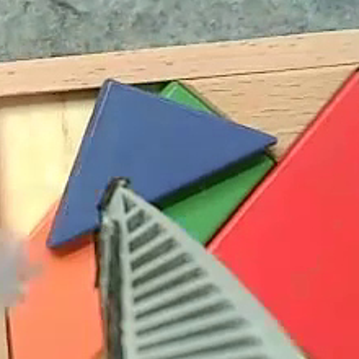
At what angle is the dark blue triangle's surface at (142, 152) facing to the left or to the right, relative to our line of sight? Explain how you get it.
Normal (right, down, forward): [0.17, -0.02, -0.99]
Result: 7 degrees to the right
